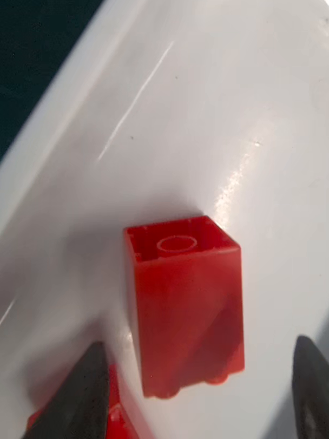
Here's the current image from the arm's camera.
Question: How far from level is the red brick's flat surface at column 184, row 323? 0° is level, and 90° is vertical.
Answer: 1 degree

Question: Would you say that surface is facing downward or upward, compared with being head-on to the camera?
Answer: down

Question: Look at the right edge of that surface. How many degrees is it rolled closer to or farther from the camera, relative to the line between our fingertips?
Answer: 16 degrees farther

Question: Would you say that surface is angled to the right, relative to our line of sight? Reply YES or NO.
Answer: YES

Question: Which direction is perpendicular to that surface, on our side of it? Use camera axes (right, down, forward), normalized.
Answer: x=0.20, y=0.26, z=-0.94

